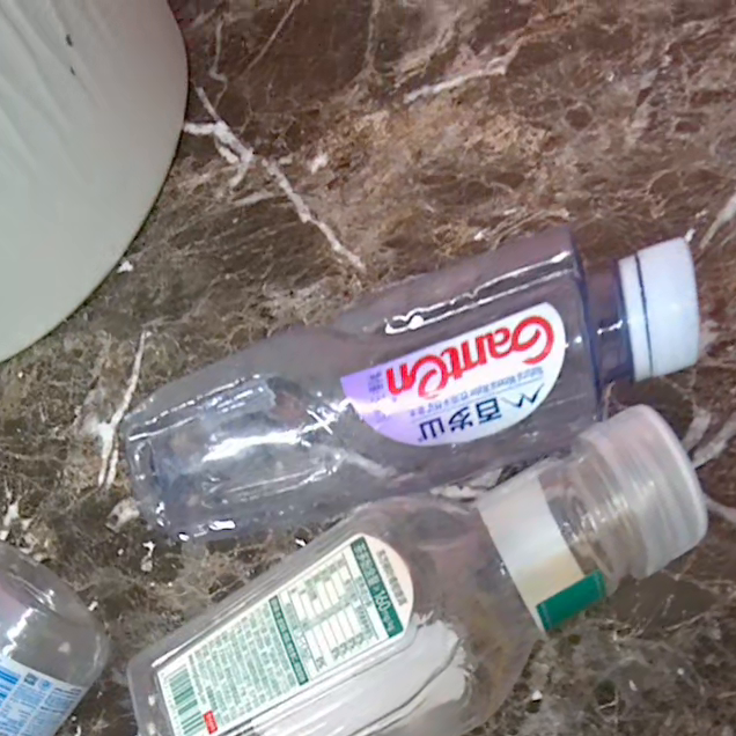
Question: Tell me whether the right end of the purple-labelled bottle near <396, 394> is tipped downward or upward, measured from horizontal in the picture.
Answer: upward

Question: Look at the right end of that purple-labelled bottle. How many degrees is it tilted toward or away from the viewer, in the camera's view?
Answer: toward the viewer by 15 degrees

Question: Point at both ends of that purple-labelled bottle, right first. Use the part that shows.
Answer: <696, 283> and <133, 492>

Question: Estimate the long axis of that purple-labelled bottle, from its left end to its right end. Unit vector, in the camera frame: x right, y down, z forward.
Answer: [0.92, -0.31, -0.26]

